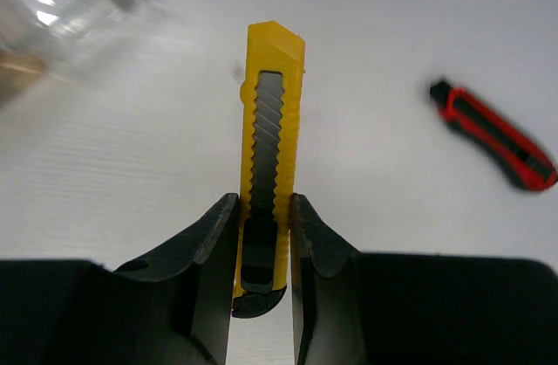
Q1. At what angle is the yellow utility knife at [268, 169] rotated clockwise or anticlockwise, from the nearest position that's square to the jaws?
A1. 4 deg clockwise.

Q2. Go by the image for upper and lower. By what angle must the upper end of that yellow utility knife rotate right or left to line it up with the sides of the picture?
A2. Turn it 3 deg left.

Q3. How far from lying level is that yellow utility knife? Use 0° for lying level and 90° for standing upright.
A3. 5 deg.

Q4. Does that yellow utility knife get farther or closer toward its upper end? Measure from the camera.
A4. Closer.

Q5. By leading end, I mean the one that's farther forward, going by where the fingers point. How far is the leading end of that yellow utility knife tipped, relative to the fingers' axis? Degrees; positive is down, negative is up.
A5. -51

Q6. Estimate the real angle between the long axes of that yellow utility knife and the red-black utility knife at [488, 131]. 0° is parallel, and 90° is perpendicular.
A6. 55 deg.

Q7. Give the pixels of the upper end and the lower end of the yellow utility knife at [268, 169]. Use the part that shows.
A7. [276, 21] and [259, 318]

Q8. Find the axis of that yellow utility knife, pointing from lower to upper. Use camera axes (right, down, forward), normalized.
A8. [0.07, -0.96, -0.26]

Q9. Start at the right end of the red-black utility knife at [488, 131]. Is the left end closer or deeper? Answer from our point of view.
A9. Closer.

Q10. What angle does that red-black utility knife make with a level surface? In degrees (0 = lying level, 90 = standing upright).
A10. 12 deg.

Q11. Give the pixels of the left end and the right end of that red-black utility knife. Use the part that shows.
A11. [433, 83] and [552, 185]

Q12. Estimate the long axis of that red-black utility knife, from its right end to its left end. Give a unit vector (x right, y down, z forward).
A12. [-0.78, -0.62, -0.09]

